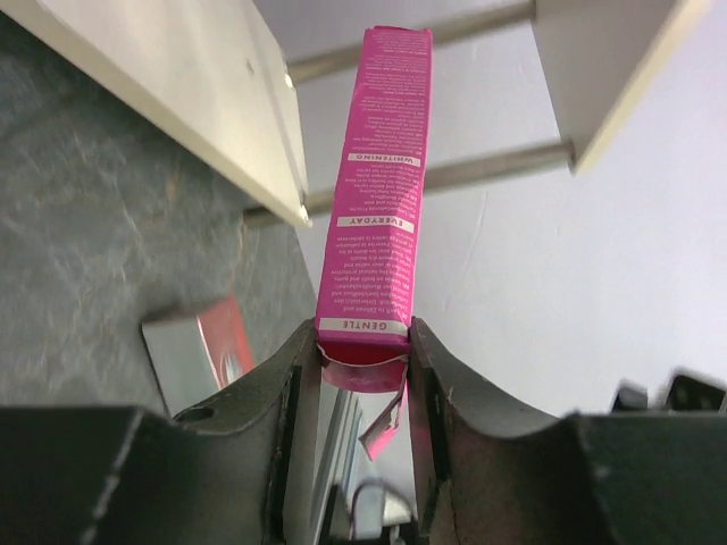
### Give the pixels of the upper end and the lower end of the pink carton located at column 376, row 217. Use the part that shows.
column 401, row 27 and column 354, row 390

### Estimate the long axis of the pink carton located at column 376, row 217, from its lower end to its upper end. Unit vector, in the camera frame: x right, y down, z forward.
(0.12, -0.86, 0.50)

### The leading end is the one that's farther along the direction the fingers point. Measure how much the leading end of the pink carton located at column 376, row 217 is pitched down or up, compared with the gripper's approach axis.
10 degrees up

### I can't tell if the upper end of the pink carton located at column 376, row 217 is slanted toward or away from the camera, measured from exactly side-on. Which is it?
Away from the camera

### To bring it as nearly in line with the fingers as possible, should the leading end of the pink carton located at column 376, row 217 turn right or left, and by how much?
Turn it 7 degrees left

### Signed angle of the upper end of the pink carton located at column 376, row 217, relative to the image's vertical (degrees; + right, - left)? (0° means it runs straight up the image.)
7

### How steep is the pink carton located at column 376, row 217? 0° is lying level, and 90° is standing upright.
11 degrees

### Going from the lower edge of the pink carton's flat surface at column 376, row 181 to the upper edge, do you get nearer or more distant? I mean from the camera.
More distant

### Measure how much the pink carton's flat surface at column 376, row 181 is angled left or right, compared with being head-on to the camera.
4 degrees left

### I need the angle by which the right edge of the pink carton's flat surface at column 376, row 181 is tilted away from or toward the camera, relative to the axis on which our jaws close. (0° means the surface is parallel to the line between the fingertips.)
4 degrees toward the camera

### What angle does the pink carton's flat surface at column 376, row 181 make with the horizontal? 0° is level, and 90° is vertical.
80 degrees

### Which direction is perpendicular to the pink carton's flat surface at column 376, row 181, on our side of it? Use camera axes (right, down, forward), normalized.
(-0.08, -0.51, -0.86)

